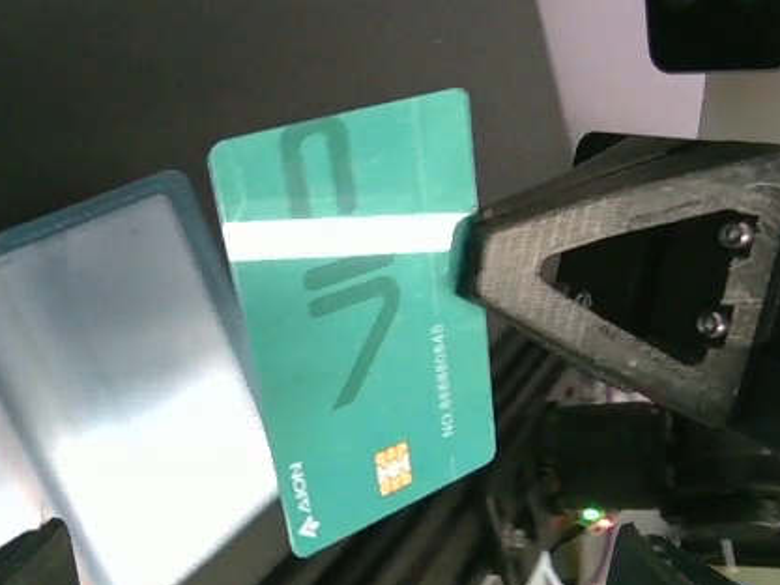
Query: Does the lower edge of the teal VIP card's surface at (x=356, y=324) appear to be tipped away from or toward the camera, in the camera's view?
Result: away
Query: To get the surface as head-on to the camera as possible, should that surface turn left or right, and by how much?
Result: turn it left by 29 degrees
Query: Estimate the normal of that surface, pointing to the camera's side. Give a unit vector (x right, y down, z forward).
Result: (0.51, 0.24, -0.83)
